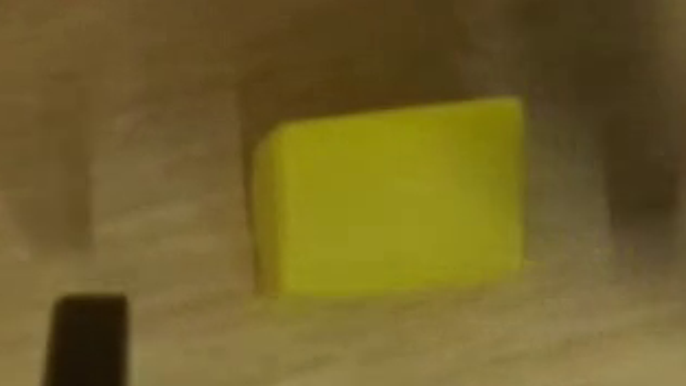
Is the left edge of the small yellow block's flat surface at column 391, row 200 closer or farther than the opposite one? Closer.
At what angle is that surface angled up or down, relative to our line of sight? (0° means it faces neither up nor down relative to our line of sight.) 16° down.
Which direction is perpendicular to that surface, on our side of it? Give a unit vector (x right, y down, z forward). [0.13, 0.26, -0.96]
